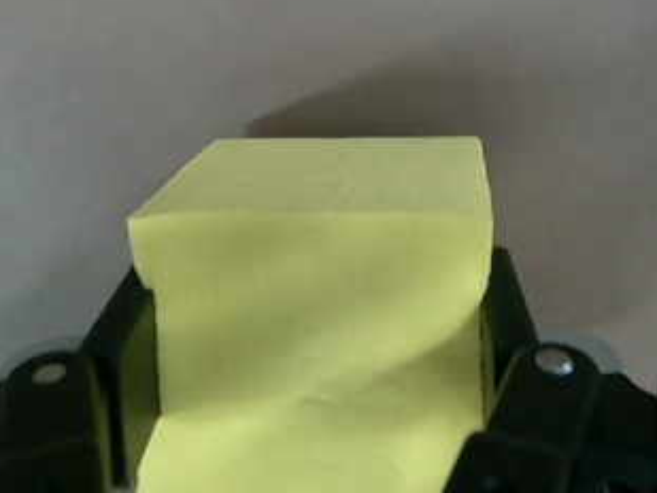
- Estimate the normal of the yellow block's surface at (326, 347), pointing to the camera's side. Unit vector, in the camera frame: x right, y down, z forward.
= [-0.13, 0.32, -0.94]
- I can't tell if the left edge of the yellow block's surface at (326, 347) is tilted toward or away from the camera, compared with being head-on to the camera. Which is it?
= Away.
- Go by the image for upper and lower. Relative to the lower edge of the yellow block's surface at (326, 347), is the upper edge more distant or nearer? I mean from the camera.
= Nearer.
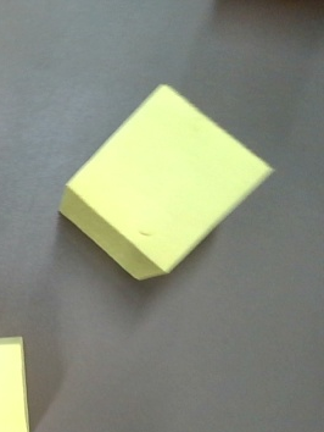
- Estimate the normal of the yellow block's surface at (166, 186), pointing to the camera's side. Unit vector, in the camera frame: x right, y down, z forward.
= [0.23, -0.15, -0.96]
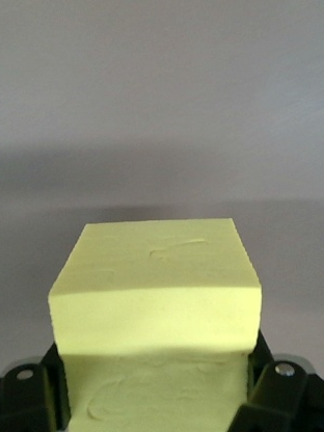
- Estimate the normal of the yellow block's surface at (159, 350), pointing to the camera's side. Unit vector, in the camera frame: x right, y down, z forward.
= [0.00, 0.29, -0.96]
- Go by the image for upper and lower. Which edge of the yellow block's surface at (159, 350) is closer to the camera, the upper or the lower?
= Upper.
